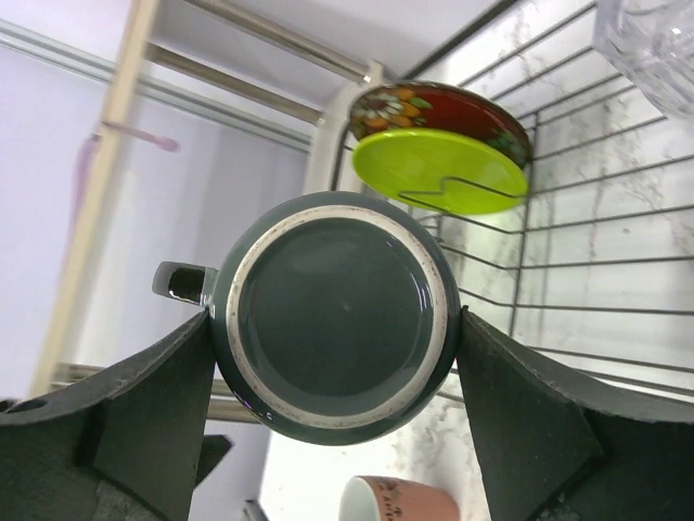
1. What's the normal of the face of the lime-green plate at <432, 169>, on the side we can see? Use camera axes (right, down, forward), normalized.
(-0.30, 0.92, -0.24)
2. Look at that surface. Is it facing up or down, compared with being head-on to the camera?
down
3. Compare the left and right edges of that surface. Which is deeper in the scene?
left
